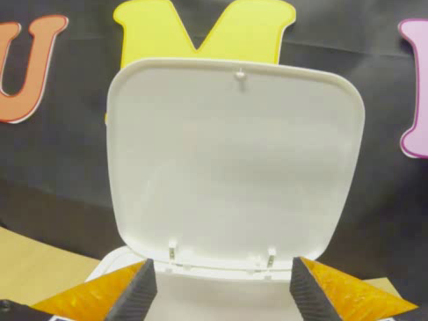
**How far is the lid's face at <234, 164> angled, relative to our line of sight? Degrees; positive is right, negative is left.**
-3

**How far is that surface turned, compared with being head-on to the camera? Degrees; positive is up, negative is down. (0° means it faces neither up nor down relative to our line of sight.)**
-21

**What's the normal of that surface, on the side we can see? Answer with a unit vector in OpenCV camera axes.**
(-0.11, 0.34, -0.93)

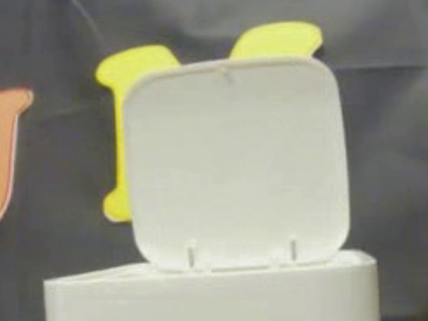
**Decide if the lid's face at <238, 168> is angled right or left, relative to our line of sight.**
Left.

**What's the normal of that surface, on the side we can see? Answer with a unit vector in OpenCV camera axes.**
(-0.24, -0.08, -0.97)

